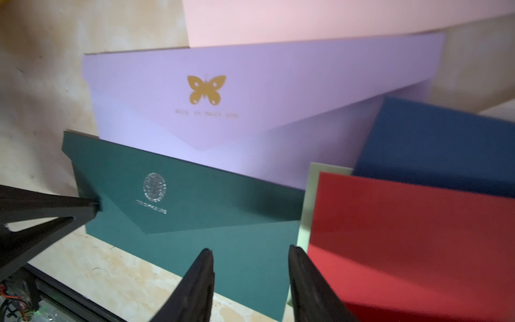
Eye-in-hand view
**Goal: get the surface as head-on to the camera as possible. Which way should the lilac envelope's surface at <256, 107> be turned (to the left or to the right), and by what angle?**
turn it 17° to the right

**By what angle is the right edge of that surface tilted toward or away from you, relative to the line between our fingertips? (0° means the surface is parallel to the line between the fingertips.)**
18° toward me

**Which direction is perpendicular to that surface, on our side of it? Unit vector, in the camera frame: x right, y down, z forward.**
x=-0.28, y=0.29, z=-0.92

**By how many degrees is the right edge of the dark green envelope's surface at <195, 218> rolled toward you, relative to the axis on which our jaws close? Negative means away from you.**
17

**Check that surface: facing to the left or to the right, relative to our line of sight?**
to the left

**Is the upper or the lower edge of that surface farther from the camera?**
the lower edge

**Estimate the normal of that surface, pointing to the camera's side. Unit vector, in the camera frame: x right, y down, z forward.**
x=-0.28, y=0.29, z=-0.92

